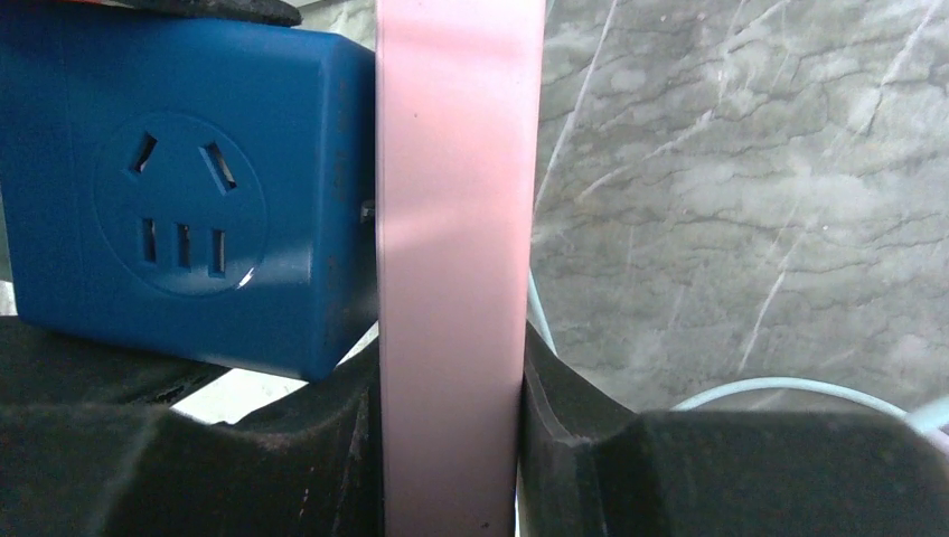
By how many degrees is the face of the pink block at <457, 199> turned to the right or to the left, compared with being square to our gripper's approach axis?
2° right.
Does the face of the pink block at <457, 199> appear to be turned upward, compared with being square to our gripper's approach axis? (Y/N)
Y
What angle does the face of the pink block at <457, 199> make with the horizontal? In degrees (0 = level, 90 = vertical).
27°.
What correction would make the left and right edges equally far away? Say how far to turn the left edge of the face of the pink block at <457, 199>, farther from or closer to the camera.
Turn it 2° closer to the camera.
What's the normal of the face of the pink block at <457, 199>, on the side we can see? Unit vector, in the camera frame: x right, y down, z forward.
x=0.00, y=0.24, z=-0.97
